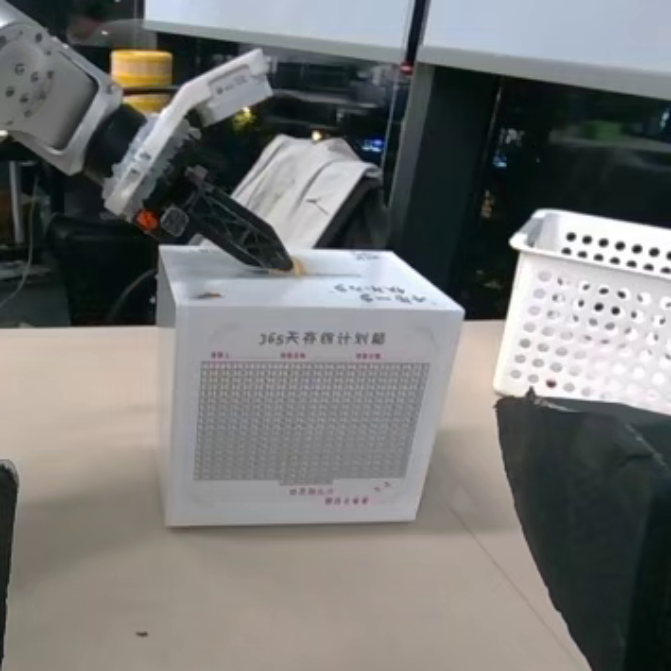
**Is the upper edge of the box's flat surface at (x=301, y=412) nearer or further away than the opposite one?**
Nearer.

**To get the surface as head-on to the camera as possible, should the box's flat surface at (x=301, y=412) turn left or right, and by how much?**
Turn it left by 8°.

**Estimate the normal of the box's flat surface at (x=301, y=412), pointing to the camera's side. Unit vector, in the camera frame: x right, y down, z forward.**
(0.16, 0.31, -0.94)

